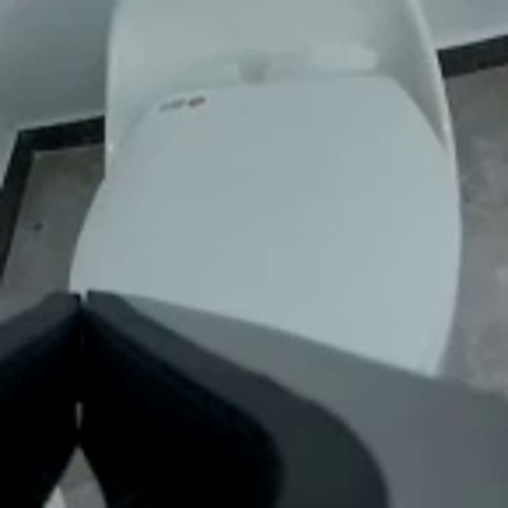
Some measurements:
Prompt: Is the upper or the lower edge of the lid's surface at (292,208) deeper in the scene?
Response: upper

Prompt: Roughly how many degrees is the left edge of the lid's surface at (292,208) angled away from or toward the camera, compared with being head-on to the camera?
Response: away by 6 degrees

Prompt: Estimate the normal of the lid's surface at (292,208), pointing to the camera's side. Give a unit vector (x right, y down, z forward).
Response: x=-0.15, y=-0.34, z=-0.93

